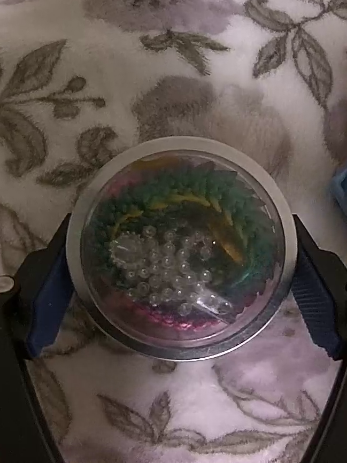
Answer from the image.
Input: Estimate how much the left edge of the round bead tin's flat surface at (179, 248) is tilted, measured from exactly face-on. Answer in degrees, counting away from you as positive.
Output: -3
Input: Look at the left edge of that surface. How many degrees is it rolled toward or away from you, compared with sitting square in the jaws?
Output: Toward me by 2 degrees
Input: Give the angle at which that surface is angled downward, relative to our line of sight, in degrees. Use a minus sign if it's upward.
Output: 3
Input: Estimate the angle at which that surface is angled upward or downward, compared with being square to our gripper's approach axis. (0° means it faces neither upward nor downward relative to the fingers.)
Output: Upward by 32 degrees
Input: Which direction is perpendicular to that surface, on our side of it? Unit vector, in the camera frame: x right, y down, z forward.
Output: (0.03, -0.01, -1.00)
